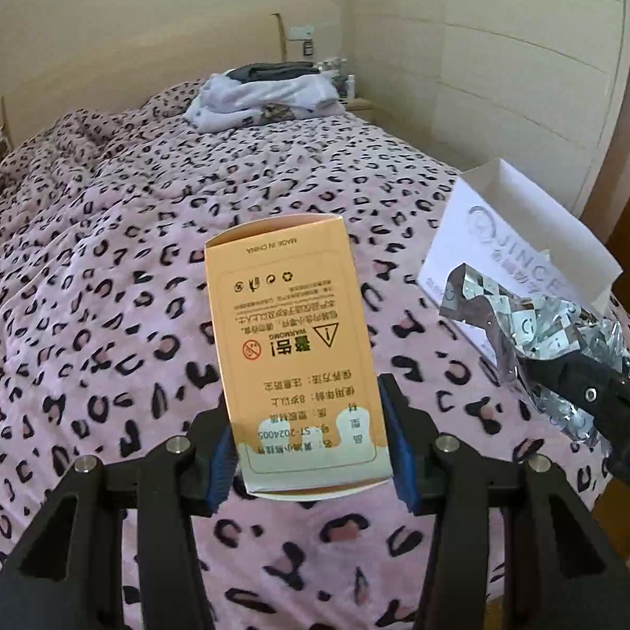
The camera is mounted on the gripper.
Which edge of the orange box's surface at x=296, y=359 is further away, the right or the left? The left edge.
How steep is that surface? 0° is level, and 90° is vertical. 32°.
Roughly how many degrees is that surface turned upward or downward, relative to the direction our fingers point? 24° upward.
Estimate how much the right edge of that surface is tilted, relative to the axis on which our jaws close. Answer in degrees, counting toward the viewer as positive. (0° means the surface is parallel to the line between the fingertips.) 8
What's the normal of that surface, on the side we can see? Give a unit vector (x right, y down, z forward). (-0.11, -0.10, -0.99)
